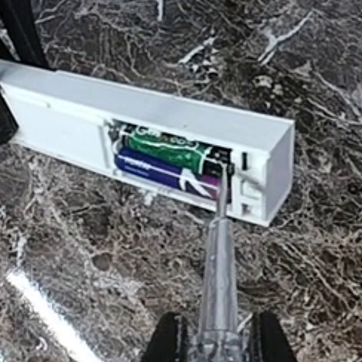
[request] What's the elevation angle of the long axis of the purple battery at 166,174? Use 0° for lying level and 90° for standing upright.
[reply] 3 deg
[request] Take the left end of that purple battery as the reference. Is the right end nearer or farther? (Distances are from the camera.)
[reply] nearer
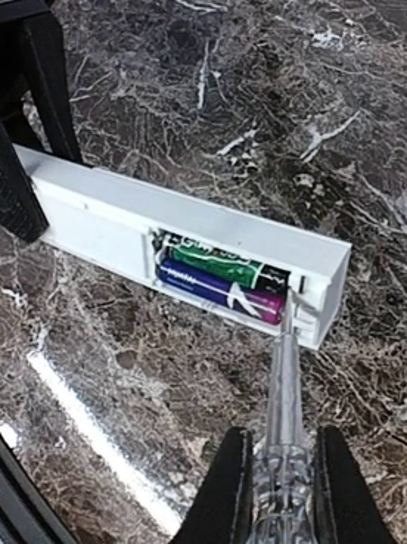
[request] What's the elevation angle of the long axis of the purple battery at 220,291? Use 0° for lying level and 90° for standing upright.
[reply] 4 deg
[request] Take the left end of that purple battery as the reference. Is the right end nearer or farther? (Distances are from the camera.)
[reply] nearer
